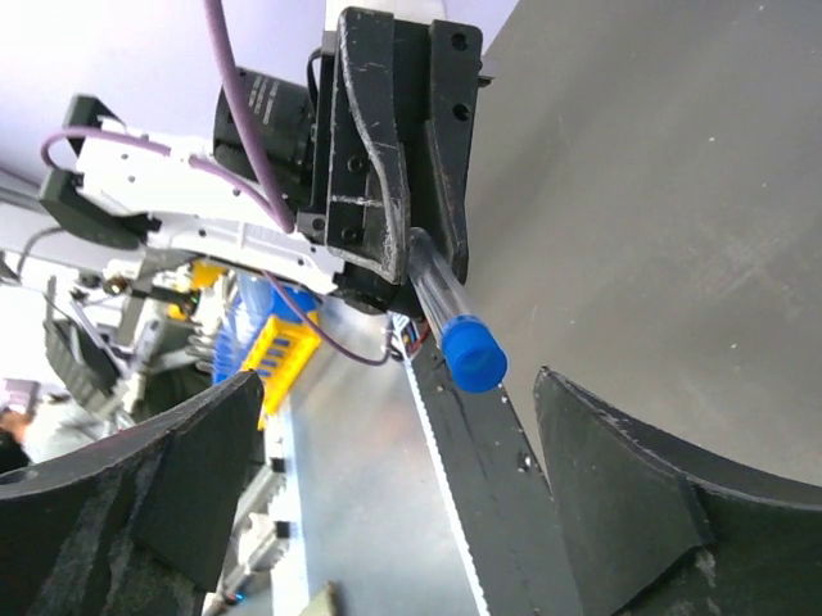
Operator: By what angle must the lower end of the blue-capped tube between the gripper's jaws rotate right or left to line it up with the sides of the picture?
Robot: Turn it 27° left
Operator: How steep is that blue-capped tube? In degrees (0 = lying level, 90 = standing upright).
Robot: 13°
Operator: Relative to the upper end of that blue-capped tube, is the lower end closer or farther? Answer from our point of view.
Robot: Closer
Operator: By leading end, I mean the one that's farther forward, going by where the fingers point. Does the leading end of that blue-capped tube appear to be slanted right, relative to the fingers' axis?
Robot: Nope
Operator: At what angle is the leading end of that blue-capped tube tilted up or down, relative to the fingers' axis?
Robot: 24° down
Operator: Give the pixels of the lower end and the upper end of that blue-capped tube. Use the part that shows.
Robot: (x=489, y=389) and (x=409, y=230)
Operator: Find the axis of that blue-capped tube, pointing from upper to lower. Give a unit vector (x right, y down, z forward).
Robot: x=0.15, y=0.43, z=-0.89
